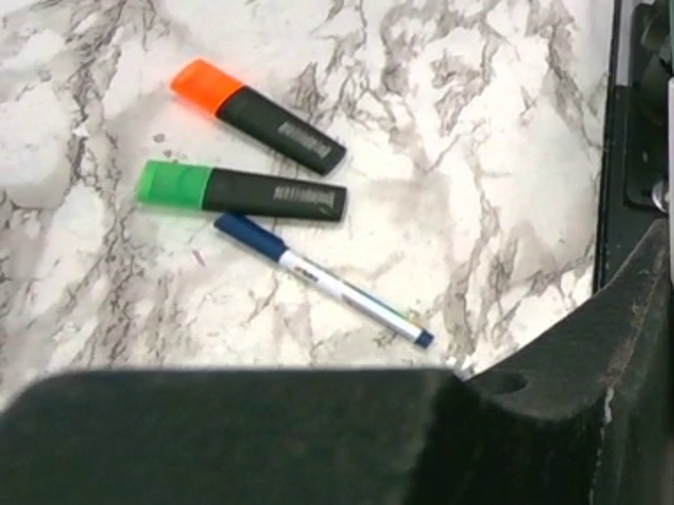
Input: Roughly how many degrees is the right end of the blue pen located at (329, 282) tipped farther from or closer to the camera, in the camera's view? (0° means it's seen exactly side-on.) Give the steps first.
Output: Ends: right (431, 343); left (218, 217)
Axis, left to right (right, down, forward): (0.80, 0.55, -0.23)
Result: Closer to the camera by 13°
